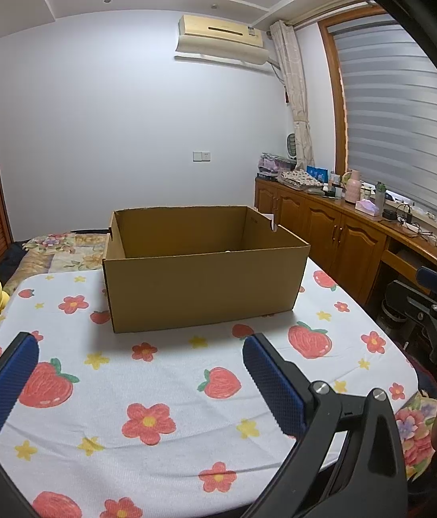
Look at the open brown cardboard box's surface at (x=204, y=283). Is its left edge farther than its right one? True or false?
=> False.
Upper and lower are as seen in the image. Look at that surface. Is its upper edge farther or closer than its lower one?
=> Closer.
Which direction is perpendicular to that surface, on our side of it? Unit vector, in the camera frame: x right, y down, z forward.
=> x=0.33, y=0.47, z=-0.81
